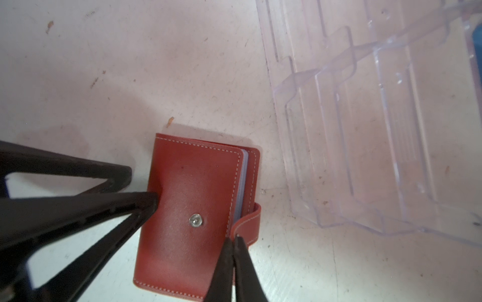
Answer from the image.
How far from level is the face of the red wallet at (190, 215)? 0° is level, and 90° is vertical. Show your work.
Normal (right, down, forward): x=0.00, y=-0.03, z=-1.00
Up: x=0.09, y=-0.01, z=-1.00
Result: 5°.
